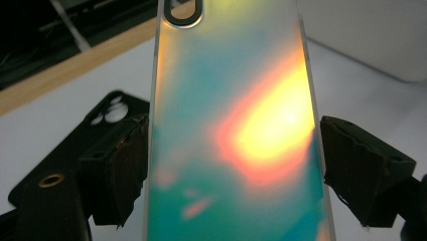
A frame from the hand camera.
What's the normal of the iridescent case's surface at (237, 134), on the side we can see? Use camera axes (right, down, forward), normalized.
[-0.02, -0.17, -0.98]
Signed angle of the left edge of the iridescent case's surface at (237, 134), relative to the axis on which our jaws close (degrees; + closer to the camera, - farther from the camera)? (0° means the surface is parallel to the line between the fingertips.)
-1
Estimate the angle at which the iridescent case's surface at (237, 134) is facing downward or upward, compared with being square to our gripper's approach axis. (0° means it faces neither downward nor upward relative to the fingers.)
Up by 28°
